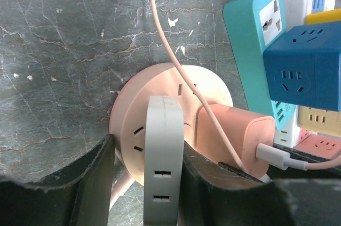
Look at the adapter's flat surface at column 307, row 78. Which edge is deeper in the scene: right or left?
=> left
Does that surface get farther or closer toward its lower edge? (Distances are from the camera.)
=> farther
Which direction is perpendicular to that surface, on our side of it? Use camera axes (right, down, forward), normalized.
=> (-0.73, 0.57, -0.38)
